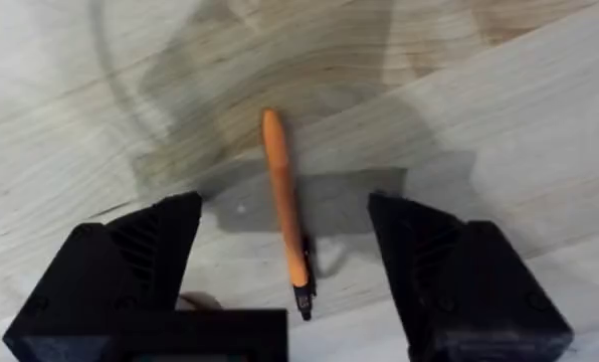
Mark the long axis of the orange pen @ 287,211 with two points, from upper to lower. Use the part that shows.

268,108 and 307,320

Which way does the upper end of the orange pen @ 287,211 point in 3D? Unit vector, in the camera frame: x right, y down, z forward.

(-0.14, -0.87, -0.47)

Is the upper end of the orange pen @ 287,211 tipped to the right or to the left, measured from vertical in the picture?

to the left

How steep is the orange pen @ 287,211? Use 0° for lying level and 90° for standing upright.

1°

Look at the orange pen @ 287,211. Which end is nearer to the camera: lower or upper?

the upper end

